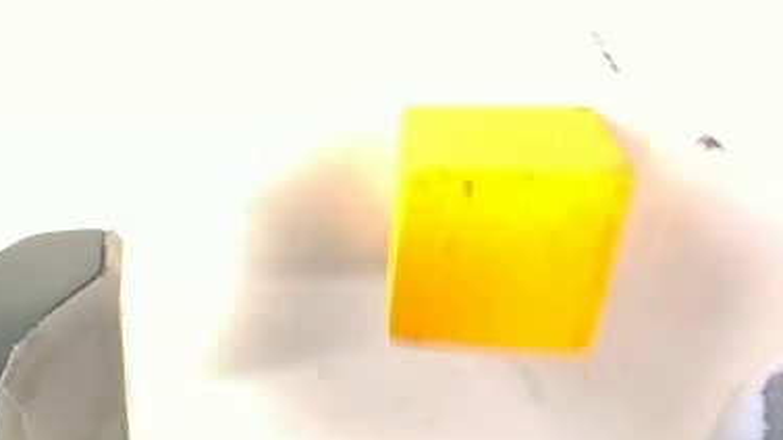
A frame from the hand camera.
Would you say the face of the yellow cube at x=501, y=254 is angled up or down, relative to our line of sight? Down
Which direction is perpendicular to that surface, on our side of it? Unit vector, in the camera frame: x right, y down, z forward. x=0.00, y=0.40, z=-0.92
